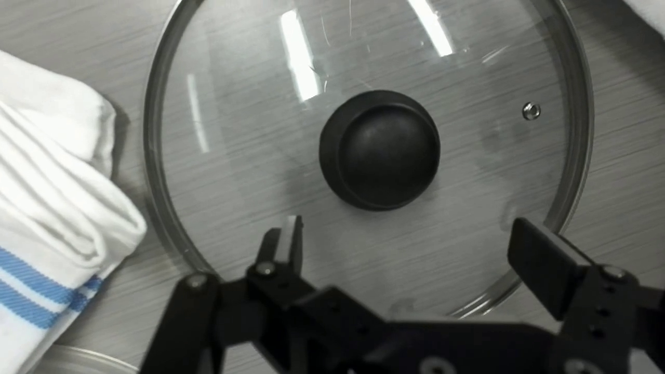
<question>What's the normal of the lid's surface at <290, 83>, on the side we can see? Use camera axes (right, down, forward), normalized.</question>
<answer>x=0.03, y=0.20, z=-0.98</answer>
